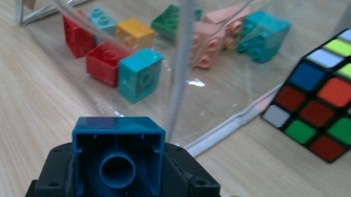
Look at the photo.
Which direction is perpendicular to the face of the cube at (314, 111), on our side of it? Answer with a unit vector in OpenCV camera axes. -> (-0.68, 0.39, -0.62)
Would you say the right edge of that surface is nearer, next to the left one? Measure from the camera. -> Yes
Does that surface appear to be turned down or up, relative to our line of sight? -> Down
